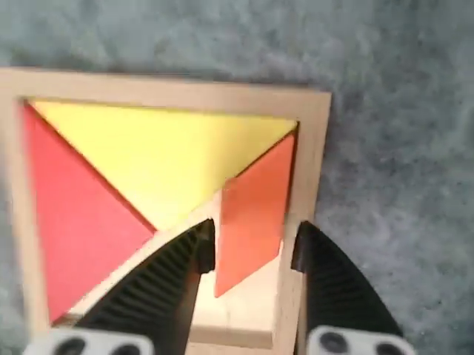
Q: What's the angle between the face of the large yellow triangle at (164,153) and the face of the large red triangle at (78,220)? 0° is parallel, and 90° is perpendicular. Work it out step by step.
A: Normal (right, down, forward): (-0.07, 0.28, -0.96)
Other normal: (-0.08, 0.29, -0.95)
Result: 1 degree
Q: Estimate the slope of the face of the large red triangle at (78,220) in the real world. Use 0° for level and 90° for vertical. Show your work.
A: Normal (right, down, forward): (-0.08, 0.29, -0.95)
Up: (-0.08, 0.28, -0.96)
Result: 1 degree
